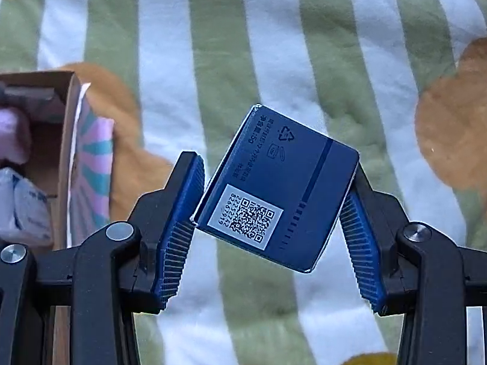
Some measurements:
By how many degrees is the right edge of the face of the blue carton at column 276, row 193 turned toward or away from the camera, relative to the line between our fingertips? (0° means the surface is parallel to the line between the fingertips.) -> away from the camera by 5 degrees
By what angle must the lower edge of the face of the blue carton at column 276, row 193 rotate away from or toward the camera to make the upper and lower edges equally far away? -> turn it away from the camera by 1 degree
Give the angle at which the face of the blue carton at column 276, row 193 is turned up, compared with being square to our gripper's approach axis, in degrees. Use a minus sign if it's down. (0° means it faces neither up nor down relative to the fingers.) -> 36
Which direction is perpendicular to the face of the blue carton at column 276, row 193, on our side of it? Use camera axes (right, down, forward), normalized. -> [0.03, -0.05, -1.00]
